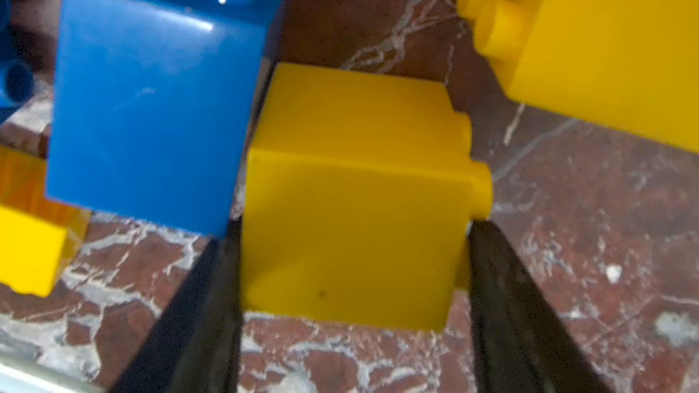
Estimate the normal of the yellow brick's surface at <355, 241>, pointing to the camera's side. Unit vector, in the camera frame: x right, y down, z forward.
(-0.01, 0.59, -0.81)

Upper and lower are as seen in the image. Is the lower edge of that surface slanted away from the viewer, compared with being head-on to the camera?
Yes.

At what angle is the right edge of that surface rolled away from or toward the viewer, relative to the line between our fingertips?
Toward by 1°.

